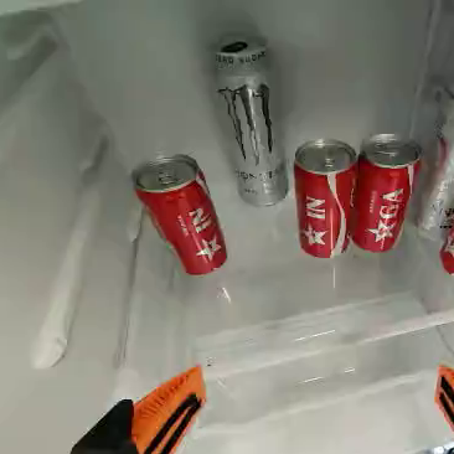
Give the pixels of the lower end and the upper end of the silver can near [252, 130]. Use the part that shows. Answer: [266, 204] and [235, 37]
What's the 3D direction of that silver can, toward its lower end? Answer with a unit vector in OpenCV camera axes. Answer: (0.23, 0.77, 0.59)
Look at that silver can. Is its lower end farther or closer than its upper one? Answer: farther
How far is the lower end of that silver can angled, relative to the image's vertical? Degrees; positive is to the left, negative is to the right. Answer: -10
